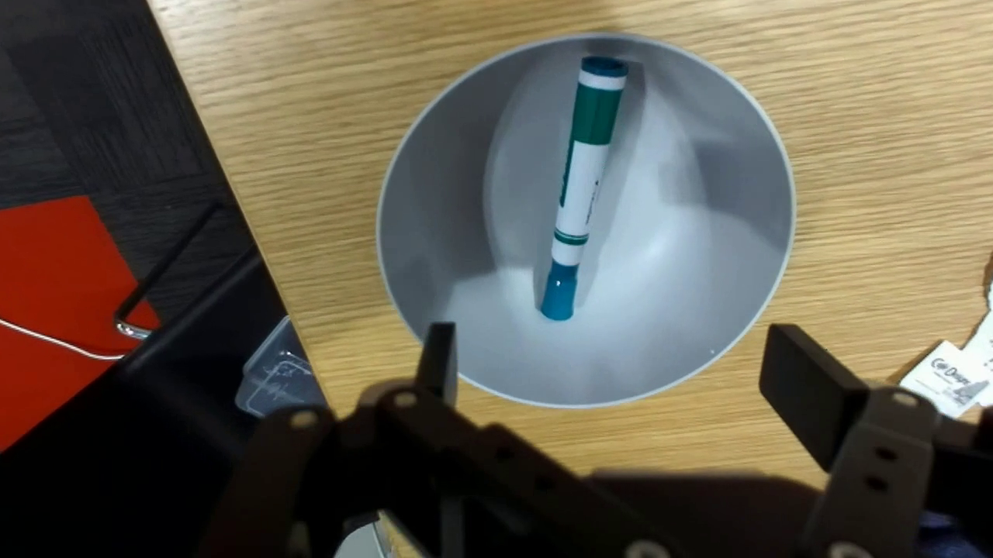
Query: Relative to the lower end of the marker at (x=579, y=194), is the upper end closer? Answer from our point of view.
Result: Yes
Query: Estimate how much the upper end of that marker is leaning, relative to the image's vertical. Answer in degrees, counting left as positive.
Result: -11
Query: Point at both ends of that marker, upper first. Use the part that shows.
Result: (x=606, y=56) and (x=553, y=320)
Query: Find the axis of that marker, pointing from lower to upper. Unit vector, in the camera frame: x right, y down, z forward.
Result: [0.09, -0.79, -0.60]
